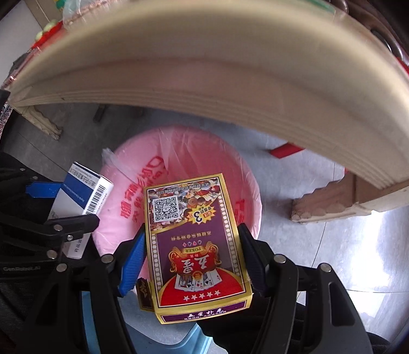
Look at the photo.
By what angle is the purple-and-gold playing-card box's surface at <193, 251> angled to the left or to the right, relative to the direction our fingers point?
3° left
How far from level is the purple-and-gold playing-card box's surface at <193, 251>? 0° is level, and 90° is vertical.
15°
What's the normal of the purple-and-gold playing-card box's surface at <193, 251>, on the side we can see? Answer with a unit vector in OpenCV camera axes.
[0.03, -0.53, -0.85]
